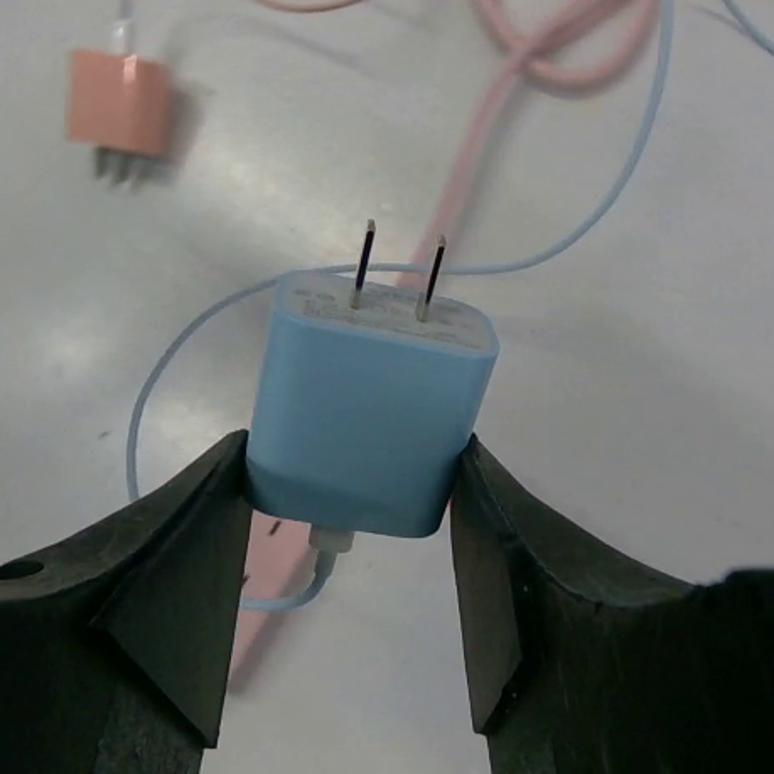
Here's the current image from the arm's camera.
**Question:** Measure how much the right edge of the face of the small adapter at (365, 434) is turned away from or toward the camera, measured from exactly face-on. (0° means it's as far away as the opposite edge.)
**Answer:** 2 deg toward

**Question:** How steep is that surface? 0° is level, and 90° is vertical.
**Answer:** 31 deg

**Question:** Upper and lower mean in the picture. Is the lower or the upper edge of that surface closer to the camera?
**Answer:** upper

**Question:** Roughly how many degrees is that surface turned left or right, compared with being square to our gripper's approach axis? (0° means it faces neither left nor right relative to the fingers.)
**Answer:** 0 deg

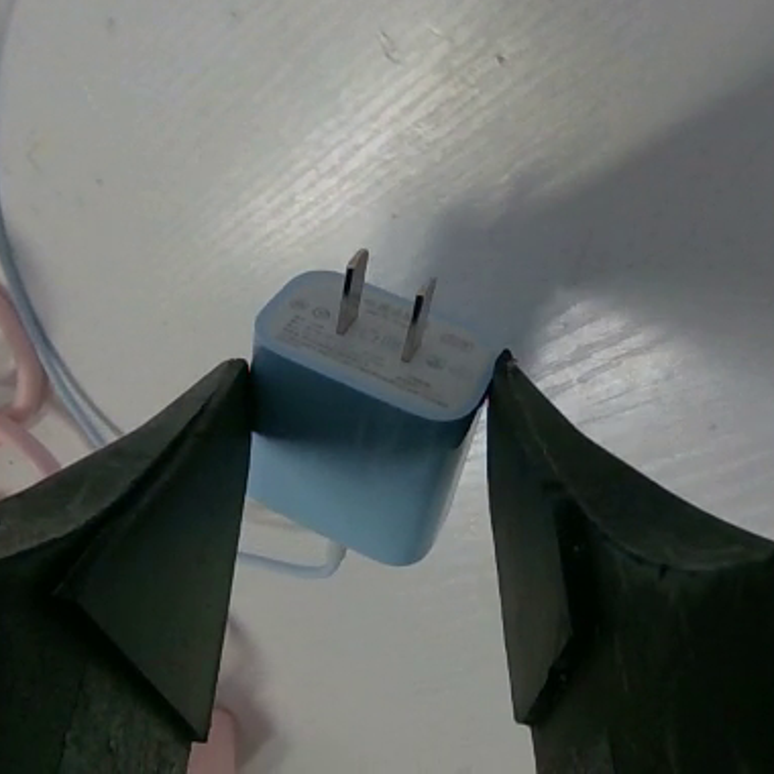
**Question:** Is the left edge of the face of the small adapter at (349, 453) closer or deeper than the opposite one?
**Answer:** deeper

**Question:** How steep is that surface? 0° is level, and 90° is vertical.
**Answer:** 12 deg

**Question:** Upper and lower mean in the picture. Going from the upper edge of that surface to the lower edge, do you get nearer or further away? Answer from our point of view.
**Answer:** further away

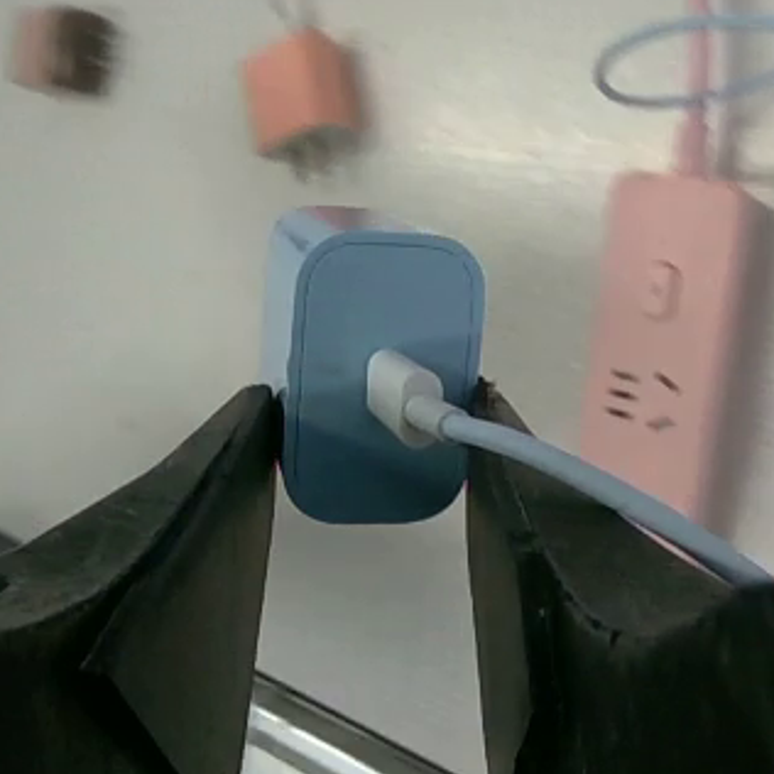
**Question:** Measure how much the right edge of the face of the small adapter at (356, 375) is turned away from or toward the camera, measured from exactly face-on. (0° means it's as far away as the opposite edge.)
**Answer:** 9 deg away

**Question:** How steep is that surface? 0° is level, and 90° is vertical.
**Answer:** 44 deg

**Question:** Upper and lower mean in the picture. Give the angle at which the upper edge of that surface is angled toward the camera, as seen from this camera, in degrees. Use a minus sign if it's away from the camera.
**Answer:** 11

